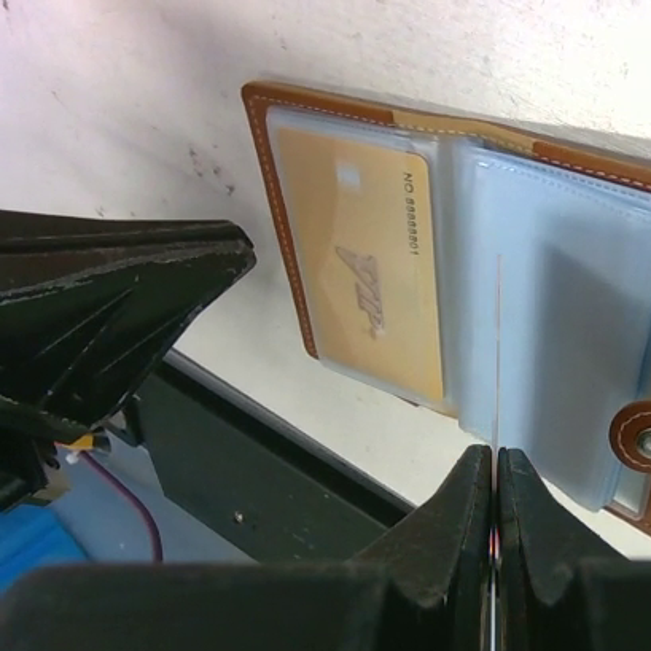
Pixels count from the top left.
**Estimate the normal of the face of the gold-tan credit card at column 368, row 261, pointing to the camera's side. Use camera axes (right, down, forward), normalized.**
[-0.67, 0.48, -0.56]

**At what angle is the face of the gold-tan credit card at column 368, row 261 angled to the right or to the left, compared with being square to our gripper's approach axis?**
Left by 30°.

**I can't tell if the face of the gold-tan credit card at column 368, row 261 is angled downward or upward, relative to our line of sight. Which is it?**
Down.

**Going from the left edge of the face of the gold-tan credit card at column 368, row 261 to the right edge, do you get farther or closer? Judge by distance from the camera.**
Closer.

